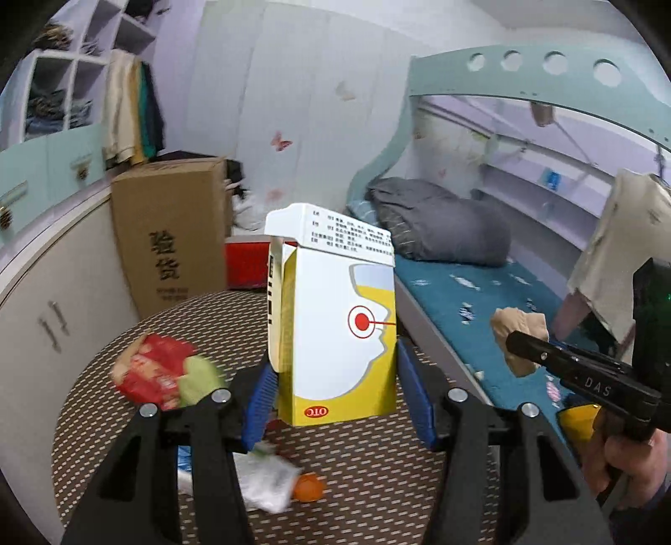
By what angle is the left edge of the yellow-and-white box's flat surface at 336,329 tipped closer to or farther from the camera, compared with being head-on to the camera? Closer by 28 deg.
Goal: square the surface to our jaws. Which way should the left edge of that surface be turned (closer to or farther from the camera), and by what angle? Turn it farther from the camera by 27 deg.
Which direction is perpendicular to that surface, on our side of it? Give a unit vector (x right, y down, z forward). (0.46, -0.25, -0.85)
